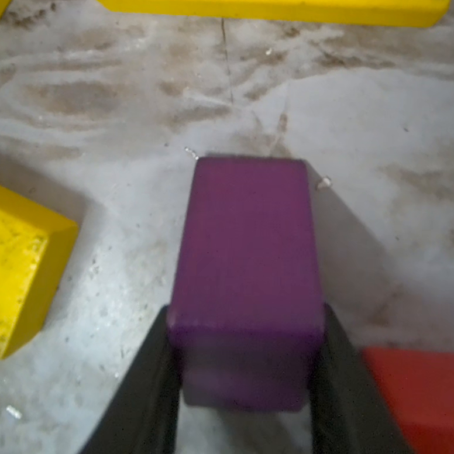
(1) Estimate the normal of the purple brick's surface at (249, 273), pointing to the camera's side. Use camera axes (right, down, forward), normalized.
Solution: x=-0.02, y=-0.53, z=-0.85
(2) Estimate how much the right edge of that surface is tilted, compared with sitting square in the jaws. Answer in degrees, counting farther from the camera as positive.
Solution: 1
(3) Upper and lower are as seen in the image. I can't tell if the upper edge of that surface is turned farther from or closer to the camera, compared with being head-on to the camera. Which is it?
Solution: Farther.
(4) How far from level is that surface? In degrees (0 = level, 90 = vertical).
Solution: 41°.
